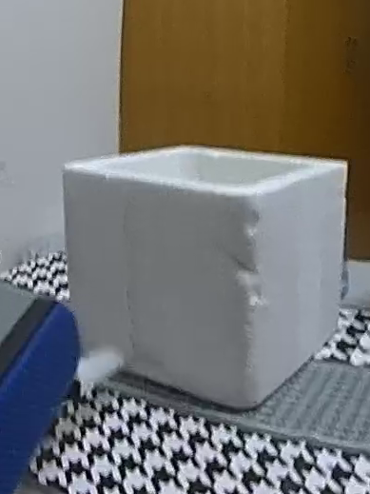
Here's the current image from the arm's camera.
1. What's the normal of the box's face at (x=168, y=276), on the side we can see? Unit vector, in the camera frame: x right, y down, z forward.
(-0.58, 0.24, -0.78)
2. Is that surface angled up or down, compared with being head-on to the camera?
down
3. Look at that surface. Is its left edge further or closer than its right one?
further
